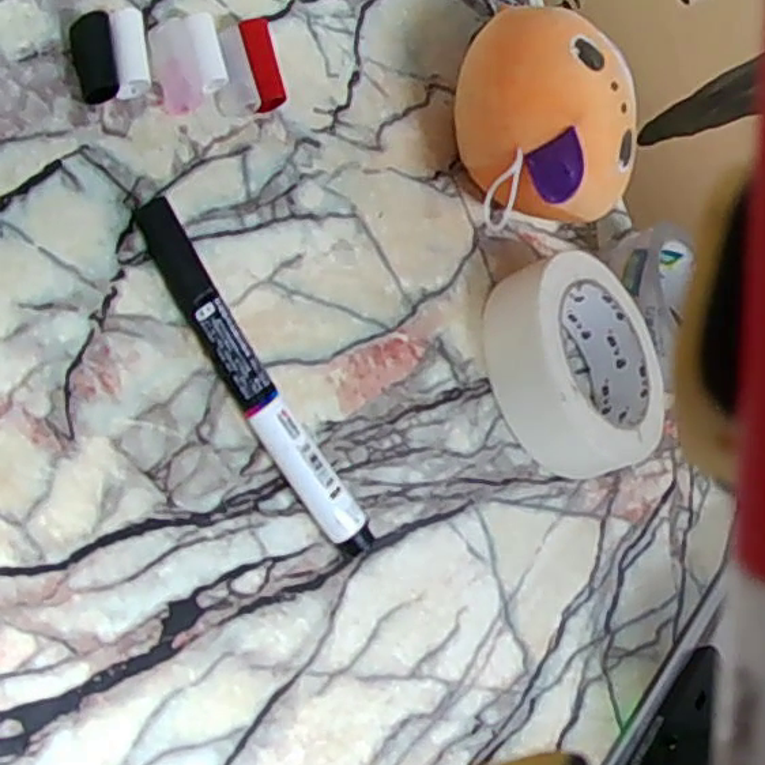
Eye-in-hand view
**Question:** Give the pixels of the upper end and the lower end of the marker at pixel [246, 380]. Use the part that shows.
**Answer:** [147, 202] and [363, 551]

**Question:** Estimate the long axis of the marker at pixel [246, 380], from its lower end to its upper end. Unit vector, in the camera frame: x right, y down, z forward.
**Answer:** x=-0.55, y=-0.82, z=-0.15

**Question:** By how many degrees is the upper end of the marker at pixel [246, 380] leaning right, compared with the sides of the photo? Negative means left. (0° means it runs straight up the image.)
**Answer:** -32

